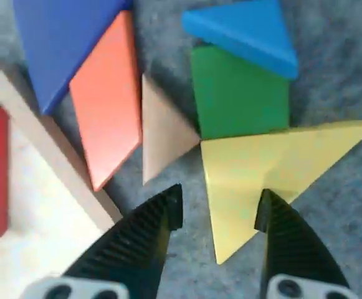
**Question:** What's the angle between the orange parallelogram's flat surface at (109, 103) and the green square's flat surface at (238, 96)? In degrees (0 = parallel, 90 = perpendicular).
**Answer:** 2 deg.

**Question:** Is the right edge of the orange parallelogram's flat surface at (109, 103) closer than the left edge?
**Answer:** Yes.

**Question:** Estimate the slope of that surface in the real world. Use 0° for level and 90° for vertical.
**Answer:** 2 deg.

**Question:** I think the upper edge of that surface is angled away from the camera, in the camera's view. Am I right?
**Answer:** No.

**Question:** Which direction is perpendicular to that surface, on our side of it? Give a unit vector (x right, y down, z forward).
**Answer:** x=-0.15, y=0.39, z=-0.91

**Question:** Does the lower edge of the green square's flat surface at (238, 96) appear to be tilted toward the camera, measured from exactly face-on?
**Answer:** No.

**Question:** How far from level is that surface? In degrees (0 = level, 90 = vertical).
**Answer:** 0 deg.

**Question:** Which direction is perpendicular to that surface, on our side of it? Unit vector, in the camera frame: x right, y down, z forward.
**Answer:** x=-0.11, y=0.41, z=-0.90

